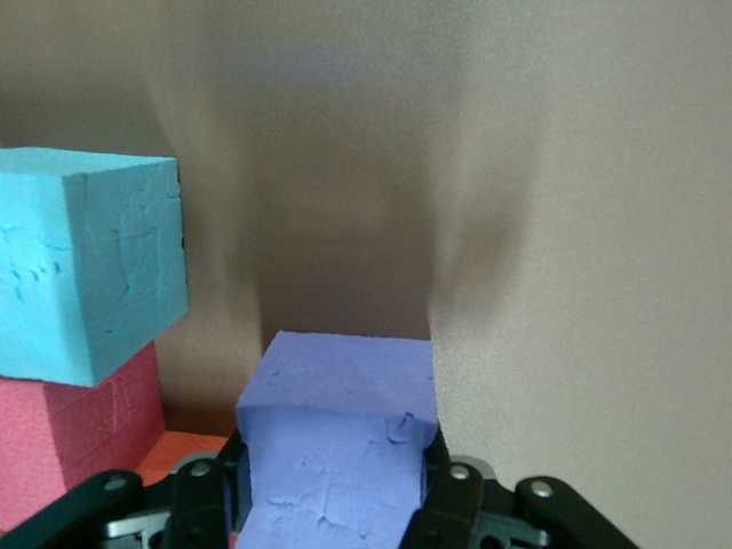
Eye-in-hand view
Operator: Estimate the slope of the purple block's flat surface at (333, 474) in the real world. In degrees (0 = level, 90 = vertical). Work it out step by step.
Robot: Normal (right, down, forward): x=-0.07, y=0.23, z=-0.97
Up: x=-0.09, y=0.30, z=-0.95
Result: 4 degrees
